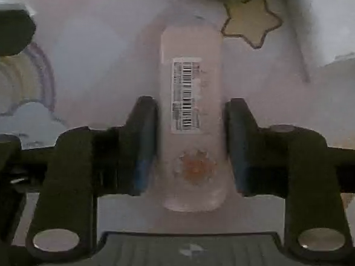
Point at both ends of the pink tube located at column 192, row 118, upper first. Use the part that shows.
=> column 189, row 24 and column 195, row 213
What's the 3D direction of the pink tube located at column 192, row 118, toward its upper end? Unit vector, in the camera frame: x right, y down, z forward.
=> [-0.02, -0.97, 0.26]
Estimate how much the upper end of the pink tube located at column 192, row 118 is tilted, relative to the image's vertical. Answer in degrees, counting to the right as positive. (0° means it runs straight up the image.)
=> -2
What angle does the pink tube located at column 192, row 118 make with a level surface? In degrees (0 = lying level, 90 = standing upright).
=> 2°
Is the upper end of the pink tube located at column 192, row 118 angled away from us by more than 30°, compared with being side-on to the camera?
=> no
